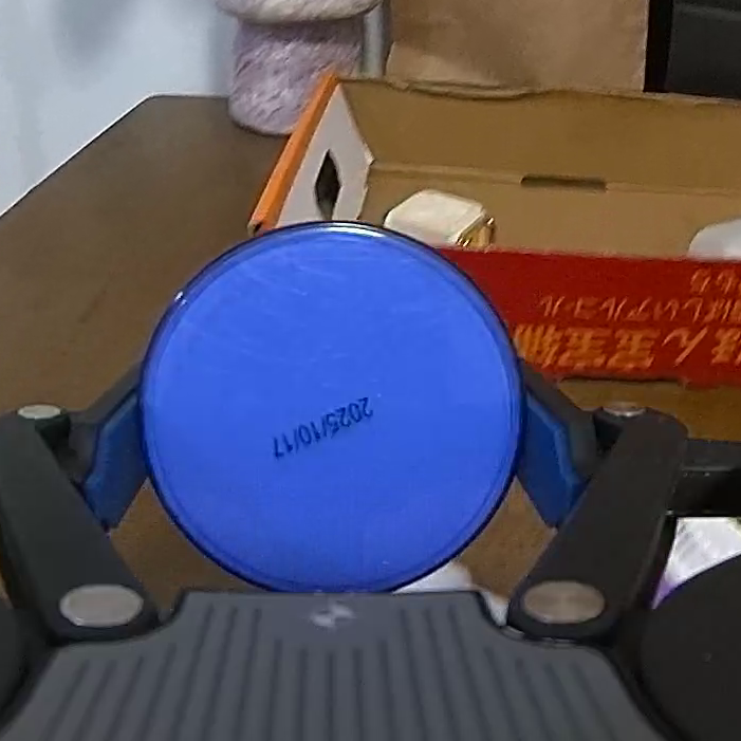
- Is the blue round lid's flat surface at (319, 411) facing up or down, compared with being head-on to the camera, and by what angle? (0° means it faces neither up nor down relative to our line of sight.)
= 9° down
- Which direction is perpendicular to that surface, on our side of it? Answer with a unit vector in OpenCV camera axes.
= x=0.03, y=0.10, z=-0.99
